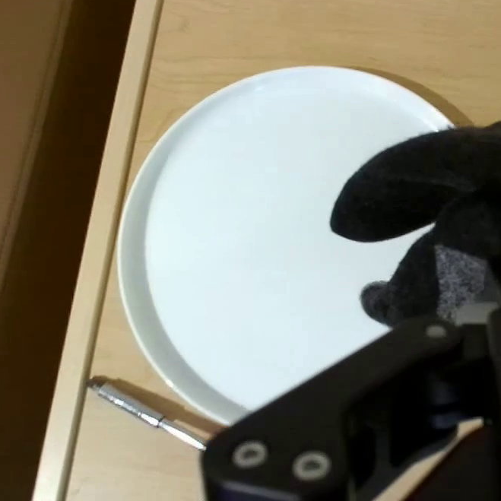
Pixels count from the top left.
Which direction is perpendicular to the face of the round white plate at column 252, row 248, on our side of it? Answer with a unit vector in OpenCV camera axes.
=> (-0.23, -0.14, -0.96)
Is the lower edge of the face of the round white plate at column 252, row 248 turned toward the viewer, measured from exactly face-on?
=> Yes
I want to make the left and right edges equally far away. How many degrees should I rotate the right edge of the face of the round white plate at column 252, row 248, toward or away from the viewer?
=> Turn it 13° away from the viewer
